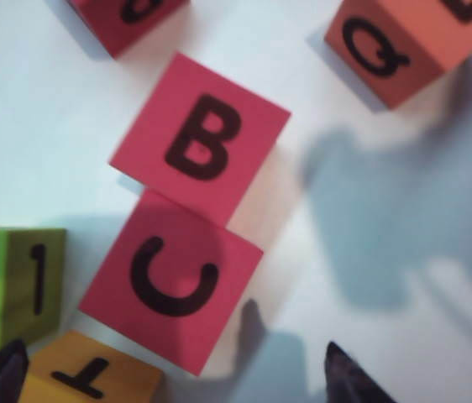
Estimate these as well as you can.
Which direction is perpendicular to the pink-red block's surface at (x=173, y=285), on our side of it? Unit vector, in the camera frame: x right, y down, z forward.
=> [0.02, -0.07, -1.00]
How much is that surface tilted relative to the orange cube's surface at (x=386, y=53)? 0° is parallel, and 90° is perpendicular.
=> 89°
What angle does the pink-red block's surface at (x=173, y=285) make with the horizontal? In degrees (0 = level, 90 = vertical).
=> 0°
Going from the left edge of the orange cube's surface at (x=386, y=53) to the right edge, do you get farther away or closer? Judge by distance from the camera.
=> Closer
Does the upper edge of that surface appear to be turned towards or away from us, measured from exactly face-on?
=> Towards
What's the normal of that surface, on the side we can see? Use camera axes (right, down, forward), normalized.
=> [-0.75, 0.66, -0.05]
